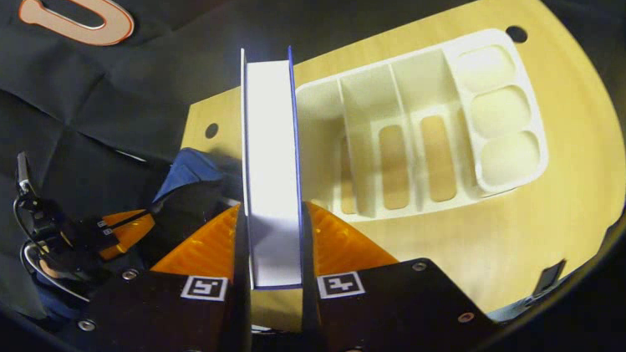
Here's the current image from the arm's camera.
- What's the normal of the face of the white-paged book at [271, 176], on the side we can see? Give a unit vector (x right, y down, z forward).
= x=0.12, y=0.00, z=-0.99
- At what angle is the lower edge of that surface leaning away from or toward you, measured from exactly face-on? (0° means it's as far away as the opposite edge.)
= 0 deg
